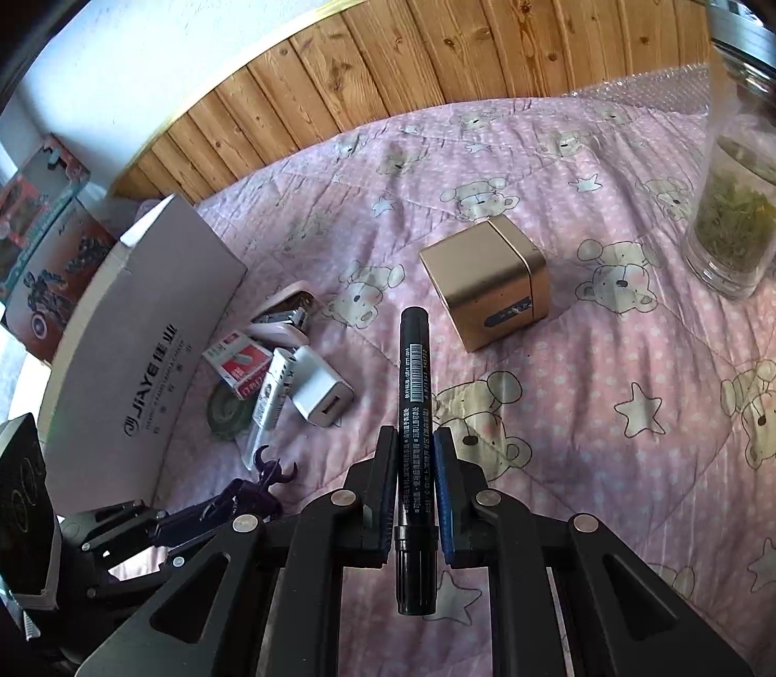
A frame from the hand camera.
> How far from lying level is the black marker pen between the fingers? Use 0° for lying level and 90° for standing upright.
2°.
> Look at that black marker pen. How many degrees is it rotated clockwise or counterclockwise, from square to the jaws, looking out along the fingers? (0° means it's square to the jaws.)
1° CCW.
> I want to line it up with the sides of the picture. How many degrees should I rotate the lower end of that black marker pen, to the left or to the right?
Turn it 1° left.
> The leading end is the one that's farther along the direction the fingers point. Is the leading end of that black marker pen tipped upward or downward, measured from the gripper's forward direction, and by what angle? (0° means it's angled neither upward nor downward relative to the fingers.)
47° up.
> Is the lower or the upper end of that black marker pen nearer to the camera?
Lower.
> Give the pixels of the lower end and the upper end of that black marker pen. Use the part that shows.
column 417, row 615 and column 414, row 306
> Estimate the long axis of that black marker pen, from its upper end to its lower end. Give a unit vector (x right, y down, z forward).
x=-0.03, y=0.86, z=-0.51
